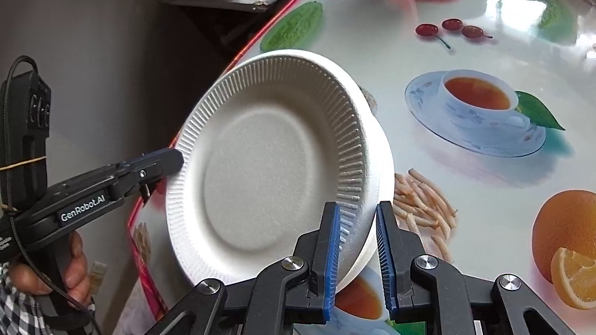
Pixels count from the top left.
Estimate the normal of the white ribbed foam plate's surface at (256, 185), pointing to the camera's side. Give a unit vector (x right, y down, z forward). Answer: [-0.52, -0.22, -0.83]
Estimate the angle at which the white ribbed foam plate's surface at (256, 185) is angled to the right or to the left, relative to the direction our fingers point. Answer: 24 deg left
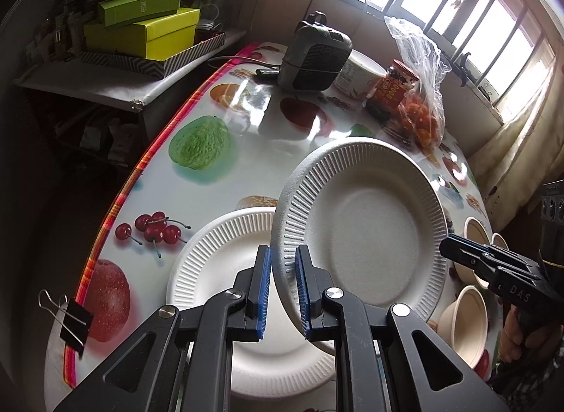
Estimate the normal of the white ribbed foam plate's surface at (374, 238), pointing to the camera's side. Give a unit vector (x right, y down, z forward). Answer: [0.27, -0.28, -0.92]
